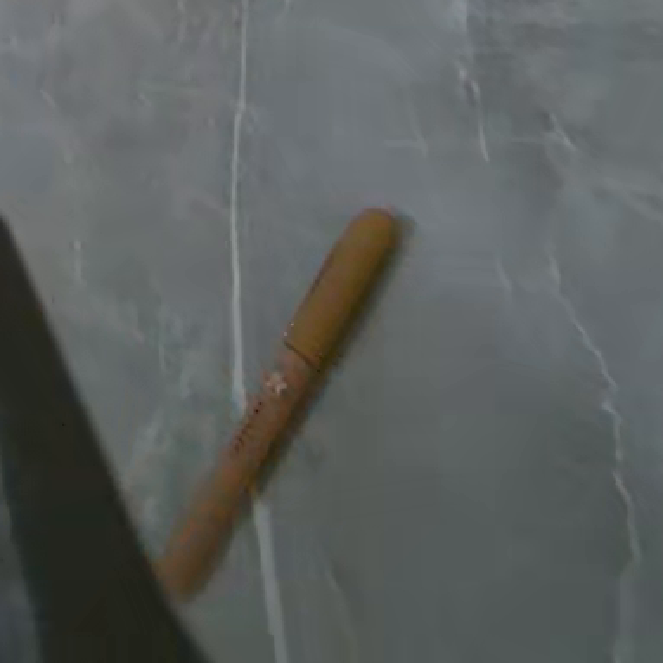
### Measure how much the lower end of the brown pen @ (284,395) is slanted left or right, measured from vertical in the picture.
29° left

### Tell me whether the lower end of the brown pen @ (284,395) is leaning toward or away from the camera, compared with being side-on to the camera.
toward

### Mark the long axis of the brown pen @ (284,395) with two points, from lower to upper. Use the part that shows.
(171,596) and (388,210)

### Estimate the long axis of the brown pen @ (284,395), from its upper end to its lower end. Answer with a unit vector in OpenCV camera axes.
(-0.54, 0.79, -0.29)

